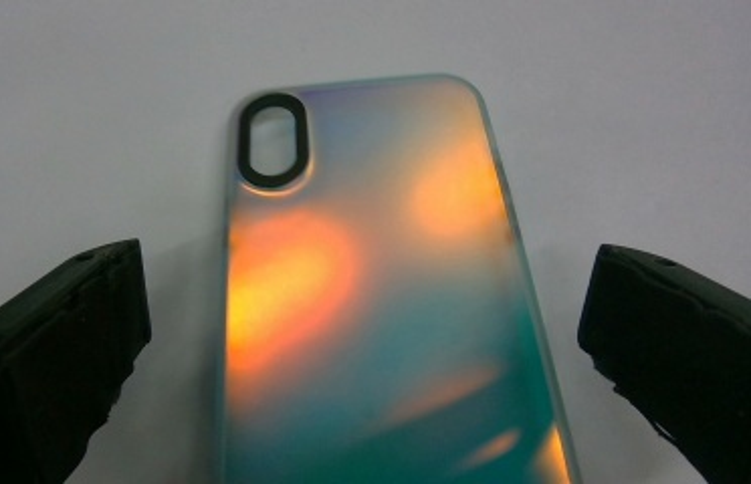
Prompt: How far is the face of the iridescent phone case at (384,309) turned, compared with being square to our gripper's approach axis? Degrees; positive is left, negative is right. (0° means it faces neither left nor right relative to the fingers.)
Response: 4

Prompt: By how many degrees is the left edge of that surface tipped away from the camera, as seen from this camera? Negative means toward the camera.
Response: -5

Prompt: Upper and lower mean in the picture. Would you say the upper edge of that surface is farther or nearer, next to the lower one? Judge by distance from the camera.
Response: farther

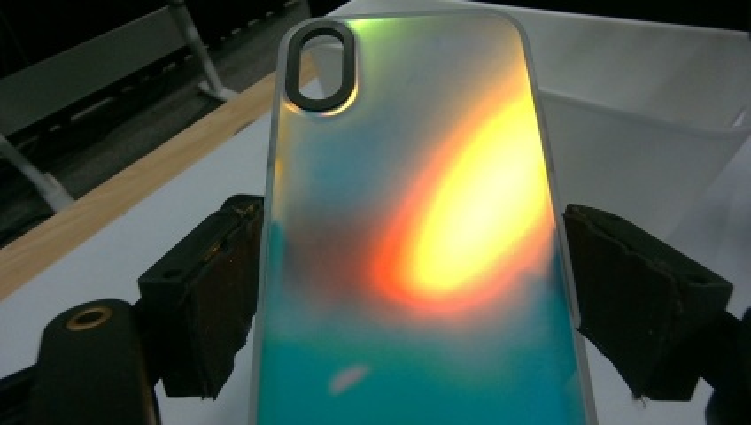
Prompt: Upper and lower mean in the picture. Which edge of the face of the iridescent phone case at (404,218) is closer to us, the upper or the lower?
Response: lower

